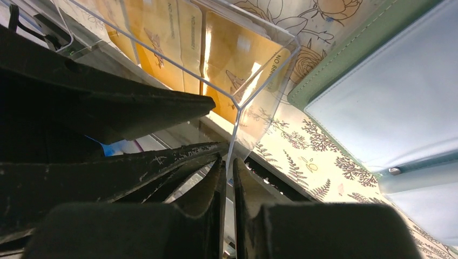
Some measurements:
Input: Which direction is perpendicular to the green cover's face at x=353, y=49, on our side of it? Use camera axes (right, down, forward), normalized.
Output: (-0.58, 0.64, -0.50)
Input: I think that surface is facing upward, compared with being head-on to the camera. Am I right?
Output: No
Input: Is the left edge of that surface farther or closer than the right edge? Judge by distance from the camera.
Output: Farther
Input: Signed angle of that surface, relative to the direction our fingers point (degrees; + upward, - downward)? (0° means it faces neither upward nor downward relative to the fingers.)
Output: -2
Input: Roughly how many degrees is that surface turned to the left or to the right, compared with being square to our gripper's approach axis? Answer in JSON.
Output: {"direction": "left", "degrees": 35}
